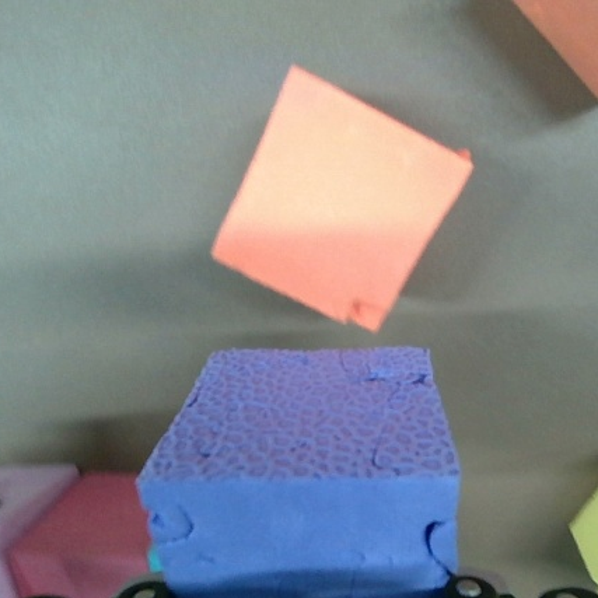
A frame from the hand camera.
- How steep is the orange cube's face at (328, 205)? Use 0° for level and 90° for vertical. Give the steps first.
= Normal (right, down, forward): (-0.20, 0.25, -0.95)
Up: (-0.19, 0.25, -0.95)
Result: 1°
